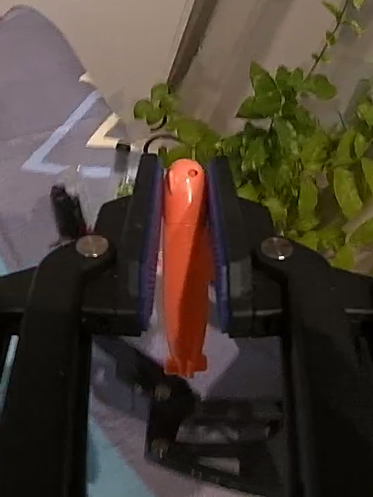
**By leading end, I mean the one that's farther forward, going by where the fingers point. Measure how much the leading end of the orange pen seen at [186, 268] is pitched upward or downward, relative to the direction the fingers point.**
53 degrees up

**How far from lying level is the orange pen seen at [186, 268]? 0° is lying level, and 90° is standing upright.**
31 degrees

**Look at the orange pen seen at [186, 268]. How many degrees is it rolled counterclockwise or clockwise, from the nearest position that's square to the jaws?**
1 degree CCW

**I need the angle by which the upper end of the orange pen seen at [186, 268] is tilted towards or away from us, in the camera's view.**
8 degrees towards

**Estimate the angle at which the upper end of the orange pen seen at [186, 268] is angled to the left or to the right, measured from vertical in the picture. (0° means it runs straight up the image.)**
0 degrees

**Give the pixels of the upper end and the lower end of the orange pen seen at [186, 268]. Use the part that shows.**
[185, 159] and [187, 376]

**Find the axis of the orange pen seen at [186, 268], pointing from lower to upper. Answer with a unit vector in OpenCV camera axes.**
(-0.01, -1.00, -0.07)

